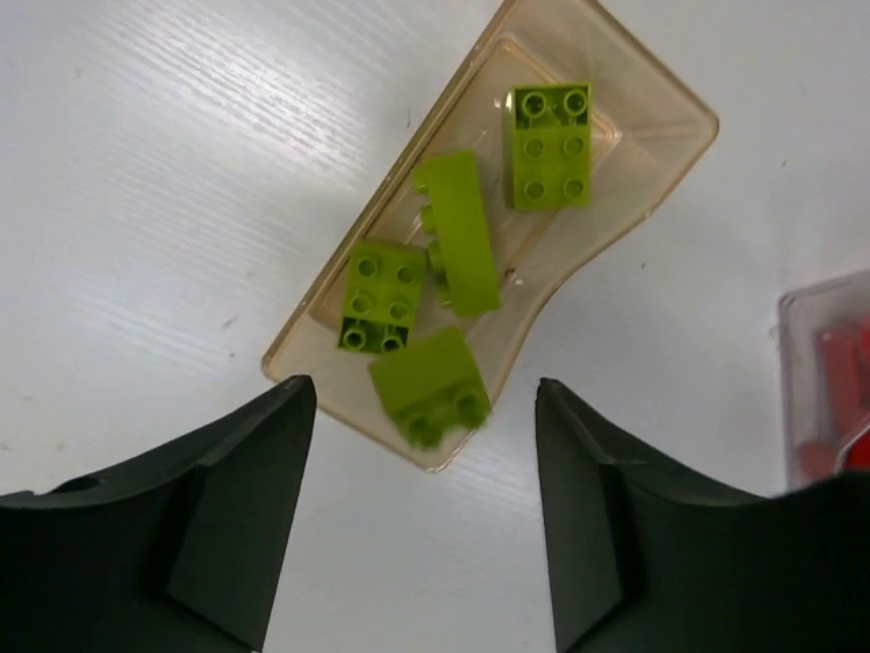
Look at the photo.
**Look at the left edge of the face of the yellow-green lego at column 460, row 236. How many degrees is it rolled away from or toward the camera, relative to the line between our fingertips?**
3° toward

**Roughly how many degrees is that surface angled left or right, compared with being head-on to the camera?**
6° right

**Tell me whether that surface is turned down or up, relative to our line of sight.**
down

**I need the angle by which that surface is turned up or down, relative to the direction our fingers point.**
32° up

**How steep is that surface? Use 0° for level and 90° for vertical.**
1°

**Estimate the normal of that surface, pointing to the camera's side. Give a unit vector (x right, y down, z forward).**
[0.05, 0.32, -0.95]

